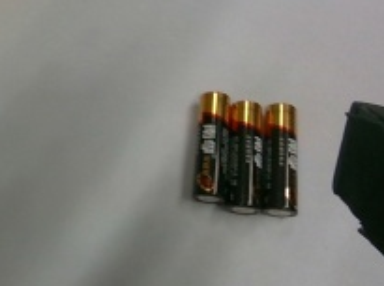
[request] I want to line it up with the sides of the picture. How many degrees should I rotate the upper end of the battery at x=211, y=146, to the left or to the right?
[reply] turn it to the left by 2°
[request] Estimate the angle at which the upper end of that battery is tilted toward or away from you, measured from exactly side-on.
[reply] away from me by 20°
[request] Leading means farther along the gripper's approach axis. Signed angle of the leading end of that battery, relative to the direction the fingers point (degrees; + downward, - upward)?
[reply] -48
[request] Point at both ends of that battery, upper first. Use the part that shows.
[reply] x=213, y=92 and x=209, y=202
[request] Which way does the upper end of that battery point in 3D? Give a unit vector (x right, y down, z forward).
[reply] (0.06, -0.94, 0.35)
